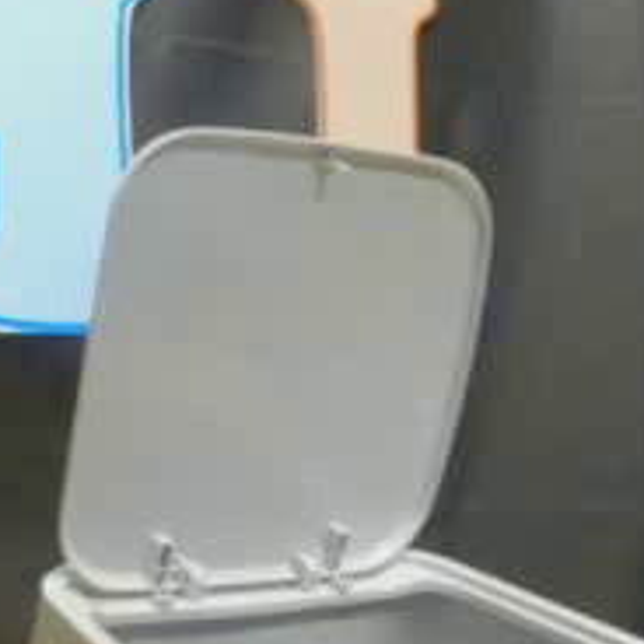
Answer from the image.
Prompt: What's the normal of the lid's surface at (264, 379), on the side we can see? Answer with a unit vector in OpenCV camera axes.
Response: [0.61, 0.16, -0.78]

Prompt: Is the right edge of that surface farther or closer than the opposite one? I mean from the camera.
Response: Farther

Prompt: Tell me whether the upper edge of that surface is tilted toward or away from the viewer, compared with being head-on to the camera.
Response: Toward

